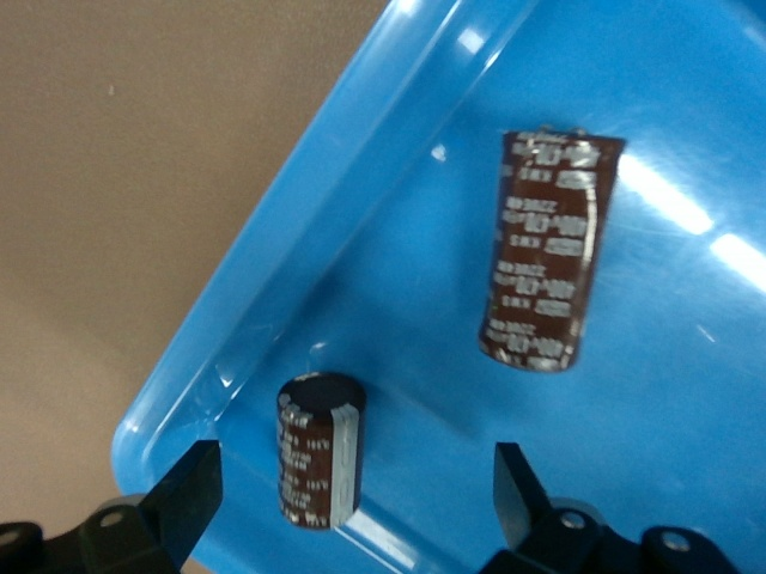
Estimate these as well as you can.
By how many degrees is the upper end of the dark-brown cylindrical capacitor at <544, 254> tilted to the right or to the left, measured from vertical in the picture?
9° to the right.
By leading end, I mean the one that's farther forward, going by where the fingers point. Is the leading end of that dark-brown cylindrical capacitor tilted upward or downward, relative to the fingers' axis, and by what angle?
73° downward.
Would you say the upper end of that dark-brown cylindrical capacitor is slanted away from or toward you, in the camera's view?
Toward me.
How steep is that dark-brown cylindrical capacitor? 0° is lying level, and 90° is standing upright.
2°.
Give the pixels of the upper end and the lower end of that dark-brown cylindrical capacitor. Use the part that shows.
<562, 133> and <527, 369>
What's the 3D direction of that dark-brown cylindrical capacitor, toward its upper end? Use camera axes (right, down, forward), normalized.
x=0.01, y=-0.93, z=-0.37
